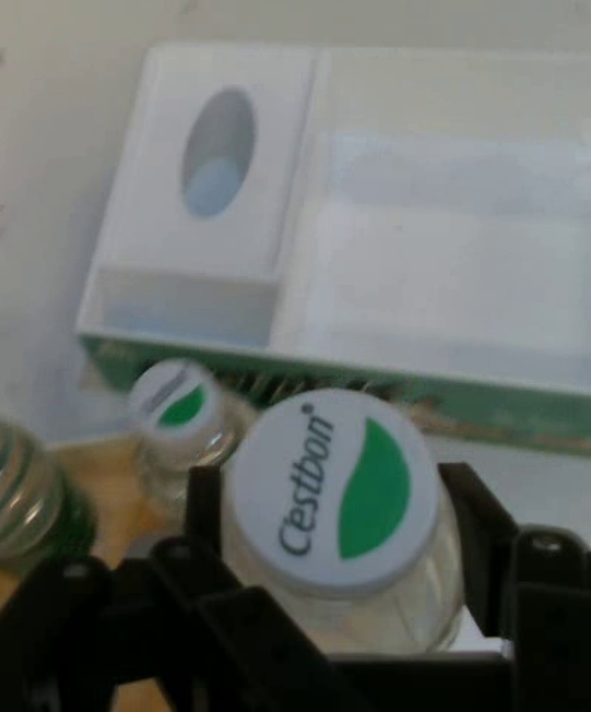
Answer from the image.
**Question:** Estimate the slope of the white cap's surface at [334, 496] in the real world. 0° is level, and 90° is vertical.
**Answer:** 14 degrees

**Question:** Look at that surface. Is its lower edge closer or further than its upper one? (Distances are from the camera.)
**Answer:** Closer

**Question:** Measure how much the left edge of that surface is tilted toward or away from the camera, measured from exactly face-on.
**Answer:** 0 degrees

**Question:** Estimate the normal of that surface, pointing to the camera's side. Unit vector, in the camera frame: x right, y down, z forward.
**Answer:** (-0.04, -0.62, -0.79)

